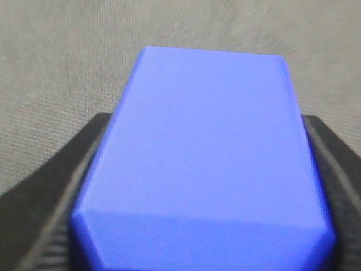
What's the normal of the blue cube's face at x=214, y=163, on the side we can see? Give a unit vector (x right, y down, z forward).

x=0.02, y=-0.80, z=-0.60

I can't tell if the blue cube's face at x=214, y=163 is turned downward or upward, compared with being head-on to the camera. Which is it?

Up.

